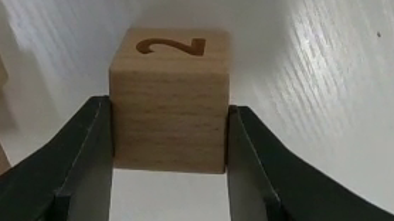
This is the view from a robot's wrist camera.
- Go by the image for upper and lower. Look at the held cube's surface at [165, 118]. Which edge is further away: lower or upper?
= Lower.
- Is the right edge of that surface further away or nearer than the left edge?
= Nearer.
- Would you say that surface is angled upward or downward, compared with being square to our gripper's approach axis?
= Up.
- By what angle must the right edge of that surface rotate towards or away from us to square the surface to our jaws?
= Turn it 7 deg away from us.
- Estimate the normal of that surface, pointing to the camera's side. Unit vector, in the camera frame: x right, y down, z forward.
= [-0.08, 0.46, -0.88]
